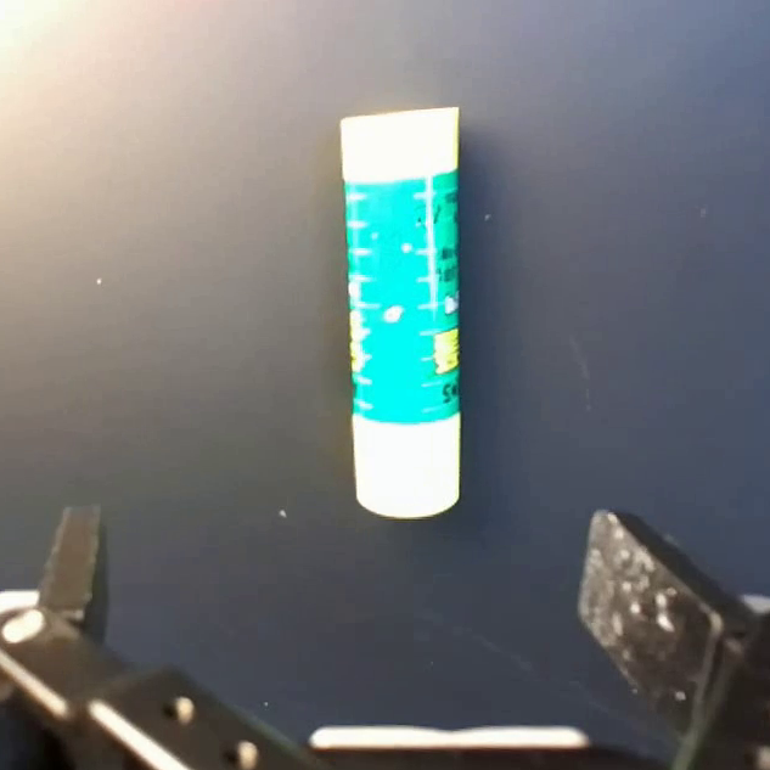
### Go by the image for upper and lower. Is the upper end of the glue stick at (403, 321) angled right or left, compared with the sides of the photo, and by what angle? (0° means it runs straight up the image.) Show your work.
Ends: upper (398, 111); lower (408, 520)
Result: 1° left.

